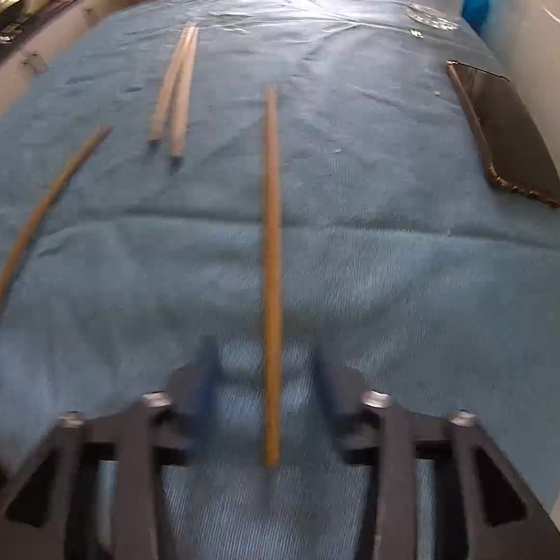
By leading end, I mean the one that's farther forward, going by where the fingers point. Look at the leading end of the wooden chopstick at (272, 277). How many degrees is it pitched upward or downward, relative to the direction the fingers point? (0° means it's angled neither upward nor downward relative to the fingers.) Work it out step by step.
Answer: Ends: upper (269, 87); lower (272, 467)
Axis, lower to upper (right, down, forward): (-0.02, -0.94, 0.34)
Fingers: (-0.05, -0.30, 0.95)
Result: 53 deg upward
